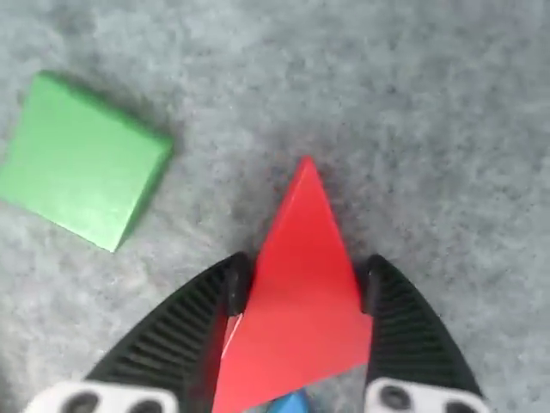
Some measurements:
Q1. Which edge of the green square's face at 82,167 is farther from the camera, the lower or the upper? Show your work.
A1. Normal (right, down, forward): x=0.02, y=0.36, z=-0.93
Result: the lower edge

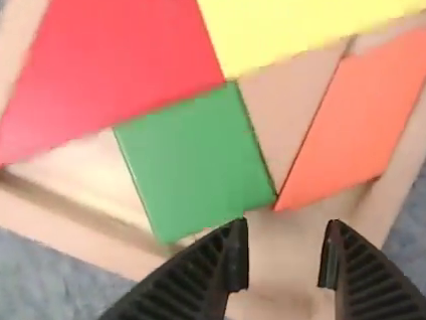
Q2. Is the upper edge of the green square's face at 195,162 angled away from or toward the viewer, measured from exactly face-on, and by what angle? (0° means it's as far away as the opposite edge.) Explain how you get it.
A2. Normal (right, down, forward): x=-0.03, y=0.10, z=-0.99
Result: 6° toward the viewer

